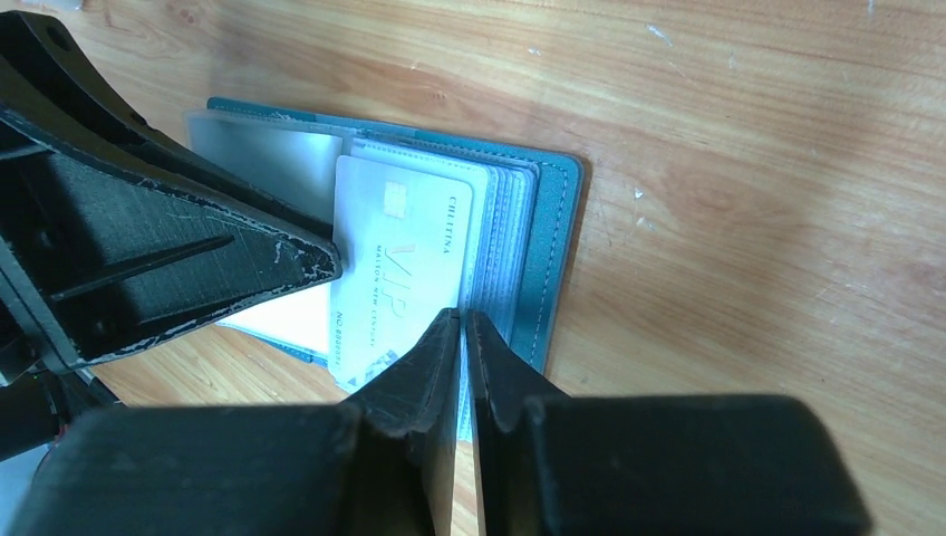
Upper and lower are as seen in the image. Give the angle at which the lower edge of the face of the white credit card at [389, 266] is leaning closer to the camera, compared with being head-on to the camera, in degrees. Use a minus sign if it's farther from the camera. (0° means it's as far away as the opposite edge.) -15
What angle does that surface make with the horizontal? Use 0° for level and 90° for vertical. 4 degrees
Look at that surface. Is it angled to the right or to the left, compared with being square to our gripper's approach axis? left
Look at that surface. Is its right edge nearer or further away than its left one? nearer
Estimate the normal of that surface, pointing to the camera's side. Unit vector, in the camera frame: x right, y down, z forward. [-0.45, 0.22, -0.86]
